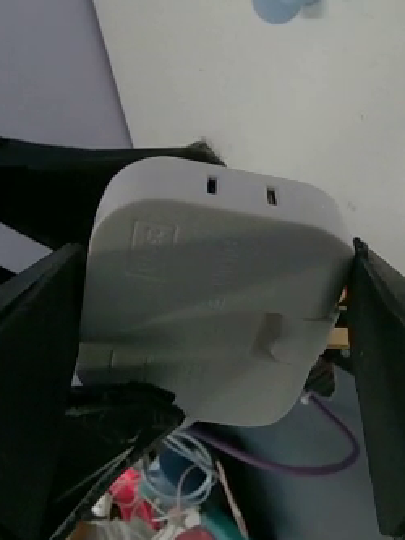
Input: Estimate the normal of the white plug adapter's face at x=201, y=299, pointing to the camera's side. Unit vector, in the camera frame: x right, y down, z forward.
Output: (0.03, 0.57, -0.82)
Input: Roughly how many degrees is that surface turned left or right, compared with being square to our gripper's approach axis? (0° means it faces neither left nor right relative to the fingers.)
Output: 6 degrees right.
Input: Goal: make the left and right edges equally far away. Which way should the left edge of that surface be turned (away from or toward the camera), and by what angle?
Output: Turn it 2 degrees away from the camera.
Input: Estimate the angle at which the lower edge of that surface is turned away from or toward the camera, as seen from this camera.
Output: 37 degrees away.
